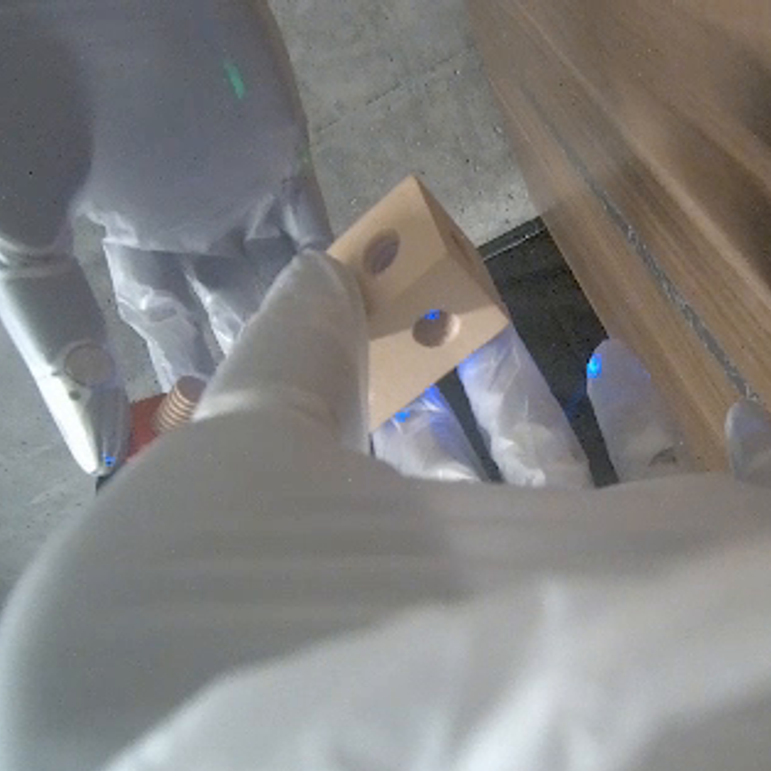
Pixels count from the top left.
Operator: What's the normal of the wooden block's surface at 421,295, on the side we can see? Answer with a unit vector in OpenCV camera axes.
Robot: x=0.06, y=0.56, z=-0.83
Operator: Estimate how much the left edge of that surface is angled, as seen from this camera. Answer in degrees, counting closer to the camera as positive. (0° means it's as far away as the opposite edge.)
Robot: 6
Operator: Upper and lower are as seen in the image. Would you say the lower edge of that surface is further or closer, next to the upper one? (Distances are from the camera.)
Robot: Further.
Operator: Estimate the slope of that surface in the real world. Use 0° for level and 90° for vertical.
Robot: 90°.
